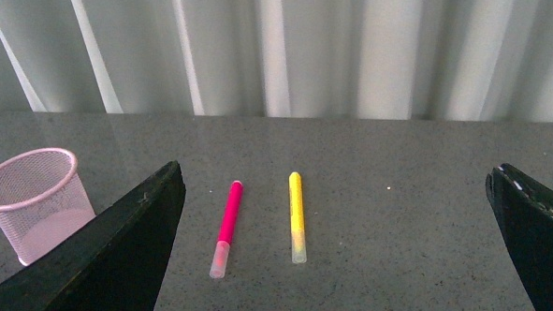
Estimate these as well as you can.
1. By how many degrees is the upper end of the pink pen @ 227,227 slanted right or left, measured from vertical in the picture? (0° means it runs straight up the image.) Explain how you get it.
Ends: upper 238,181; lower 215,278
Result: Right by 13 degrees
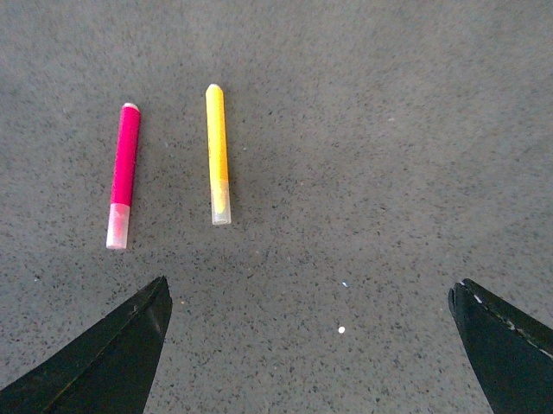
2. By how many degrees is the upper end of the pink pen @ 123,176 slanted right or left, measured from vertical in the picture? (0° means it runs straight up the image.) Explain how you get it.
Ends: upper 132,103; lower 115,248
Result: Right by 6 degrees
